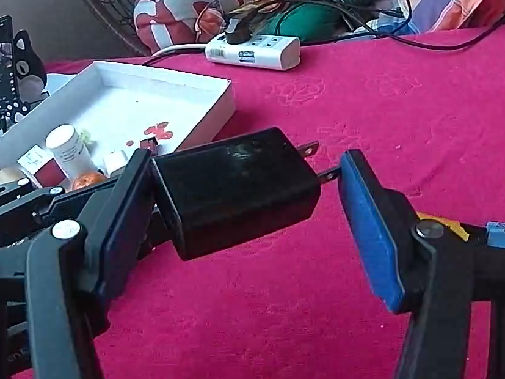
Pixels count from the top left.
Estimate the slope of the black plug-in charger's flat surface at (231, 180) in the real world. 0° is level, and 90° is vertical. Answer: 21 degrees
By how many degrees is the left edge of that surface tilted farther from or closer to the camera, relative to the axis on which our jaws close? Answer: 5 degrees closer
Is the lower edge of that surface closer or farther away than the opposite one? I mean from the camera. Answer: Closer
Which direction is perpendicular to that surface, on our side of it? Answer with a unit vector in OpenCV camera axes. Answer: [0.10, -0.59, -0.80]
